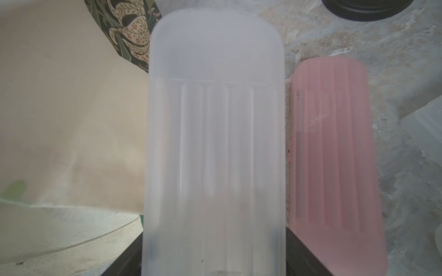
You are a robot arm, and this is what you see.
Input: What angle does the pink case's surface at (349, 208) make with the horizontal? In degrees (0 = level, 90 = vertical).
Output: 0 deg
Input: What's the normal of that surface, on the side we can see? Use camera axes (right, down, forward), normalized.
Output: x=-0.11, y=-0.25, z=-0.96
